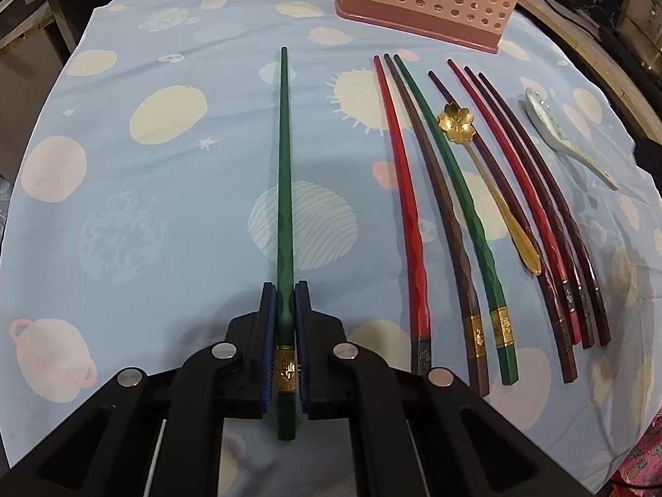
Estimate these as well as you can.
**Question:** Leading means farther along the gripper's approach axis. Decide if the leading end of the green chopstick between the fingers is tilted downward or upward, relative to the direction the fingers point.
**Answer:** Upward.

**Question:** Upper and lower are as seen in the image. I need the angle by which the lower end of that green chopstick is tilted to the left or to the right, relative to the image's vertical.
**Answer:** 0°.

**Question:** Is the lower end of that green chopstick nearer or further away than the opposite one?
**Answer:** Nearer.

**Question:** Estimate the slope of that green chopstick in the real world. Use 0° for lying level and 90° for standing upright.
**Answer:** 1°.

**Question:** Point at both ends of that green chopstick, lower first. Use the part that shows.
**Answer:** 285,440 and 284,47

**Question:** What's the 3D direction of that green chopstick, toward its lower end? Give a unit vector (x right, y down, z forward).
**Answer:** x=0.07, y=0.92, z=-0.39

